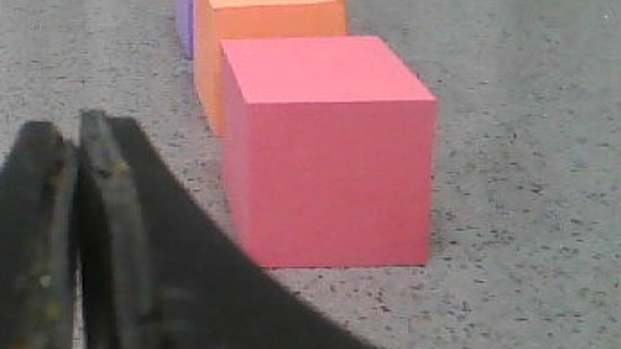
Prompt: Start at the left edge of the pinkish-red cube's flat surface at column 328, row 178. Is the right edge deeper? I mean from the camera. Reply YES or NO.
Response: YES

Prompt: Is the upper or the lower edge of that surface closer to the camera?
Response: The upper edge.

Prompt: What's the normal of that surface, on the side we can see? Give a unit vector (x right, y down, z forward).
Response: [0.19, 0.49, -0.85]

